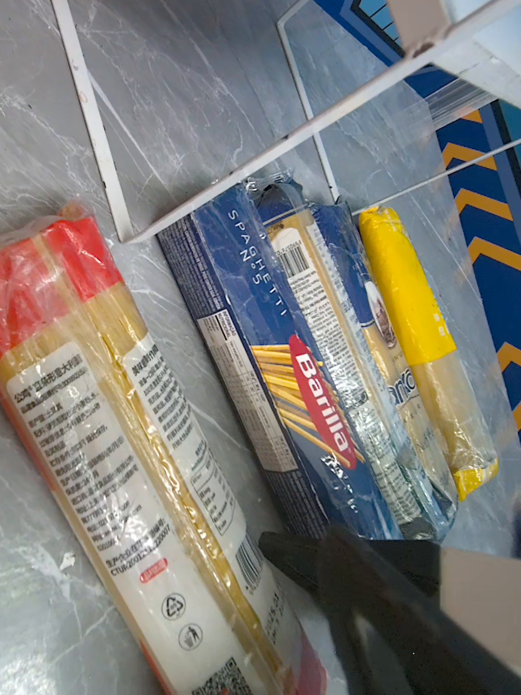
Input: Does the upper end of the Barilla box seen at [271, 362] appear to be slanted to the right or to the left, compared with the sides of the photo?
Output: to the left
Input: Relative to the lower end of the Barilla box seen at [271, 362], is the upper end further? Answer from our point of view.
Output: no
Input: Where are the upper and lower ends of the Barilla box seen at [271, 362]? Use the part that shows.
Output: [201, 206] and [356, 551]
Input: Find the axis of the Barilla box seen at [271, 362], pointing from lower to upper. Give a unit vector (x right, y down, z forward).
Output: (-0.40, -0.89, -0.21)
